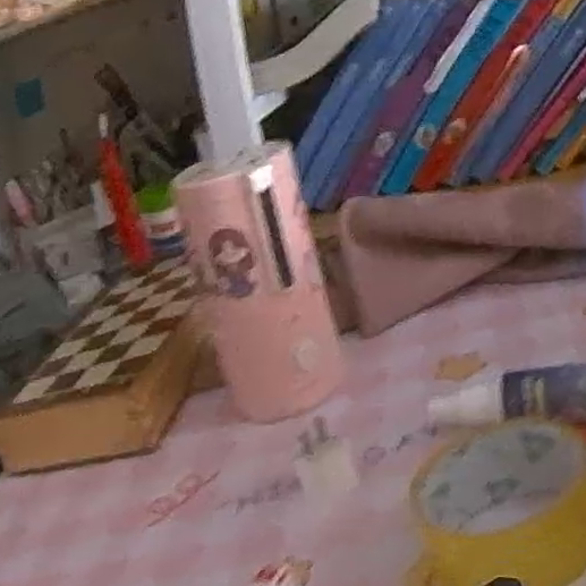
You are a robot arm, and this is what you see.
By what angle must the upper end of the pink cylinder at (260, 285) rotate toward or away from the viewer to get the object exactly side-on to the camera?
Turn it away from the viewer by 19 degrees

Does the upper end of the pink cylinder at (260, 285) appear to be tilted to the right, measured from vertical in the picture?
No

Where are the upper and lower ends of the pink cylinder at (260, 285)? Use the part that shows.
(231, 154) and (296, 415)

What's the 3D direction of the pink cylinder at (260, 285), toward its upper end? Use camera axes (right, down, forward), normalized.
x=-0.25, y=-0.91, z=-0.33

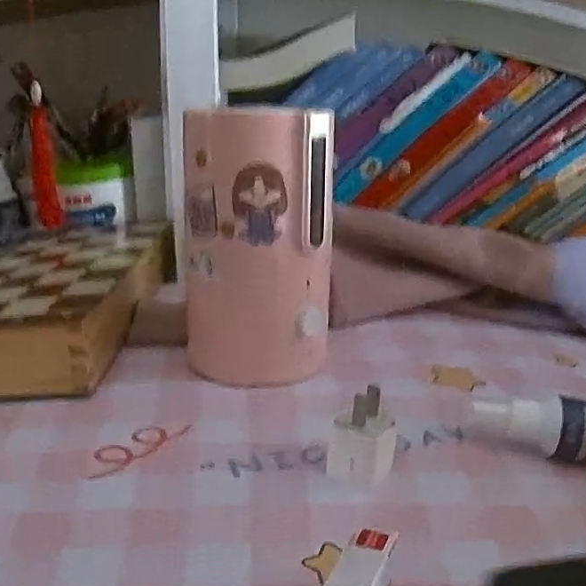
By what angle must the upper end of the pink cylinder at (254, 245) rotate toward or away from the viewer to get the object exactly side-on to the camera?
Turn it away from the viewer by 15 degrees

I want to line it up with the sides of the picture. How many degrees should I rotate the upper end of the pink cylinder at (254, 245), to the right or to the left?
Turn it right by 3 degrees

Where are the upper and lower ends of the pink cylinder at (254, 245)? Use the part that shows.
(245, 107) and (262, 385)

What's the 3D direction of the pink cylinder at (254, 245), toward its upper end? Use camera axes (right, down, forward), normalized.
x=-0.03, y=-0.95, z=-0.31

